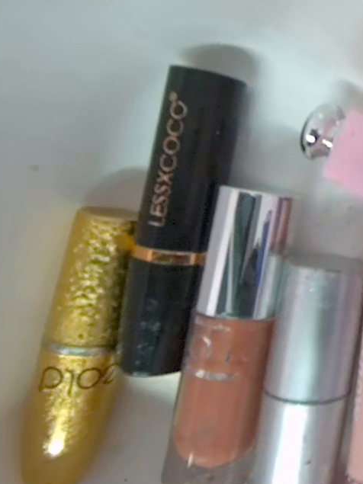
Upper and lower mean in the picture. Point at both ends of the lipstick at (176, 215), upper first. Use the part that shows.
(208, 71) and (140, 375)
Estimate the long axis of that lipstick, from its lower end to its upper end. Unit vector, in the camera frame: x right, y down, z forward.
[0.16, -0.97, -0.19]
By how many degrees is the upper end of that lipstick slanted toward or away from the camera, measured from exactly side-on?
toward by 9 degrees
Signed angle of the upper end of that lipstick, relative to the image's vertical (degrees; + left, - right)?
-13
